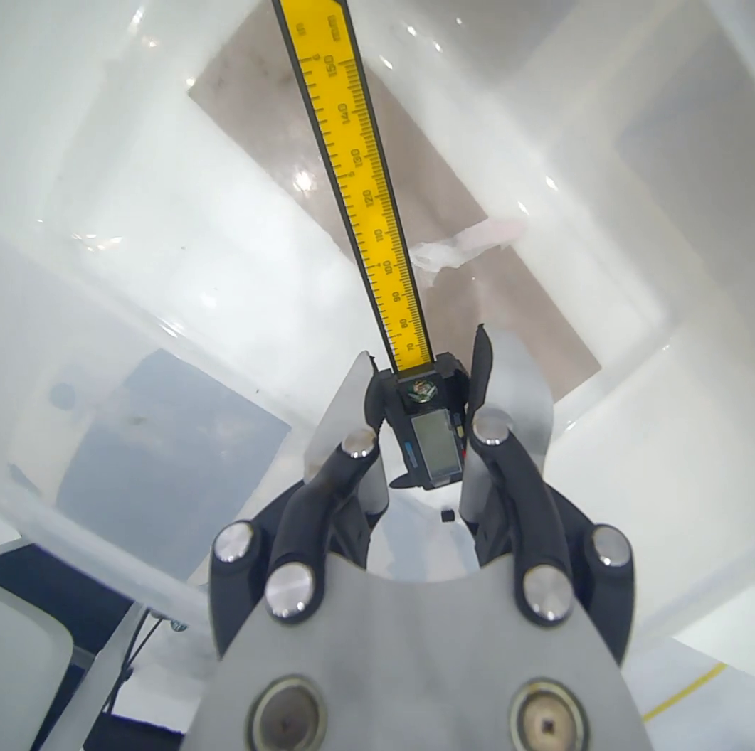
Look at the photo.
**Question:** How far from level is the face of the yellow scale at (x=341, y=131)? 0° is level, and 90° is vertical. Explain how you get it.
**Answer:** Normal (right, down, forward): (0.09, 0.52, -0.85)
Up: (-0.09, 0.40, -0.91)
Result: 13 degrees

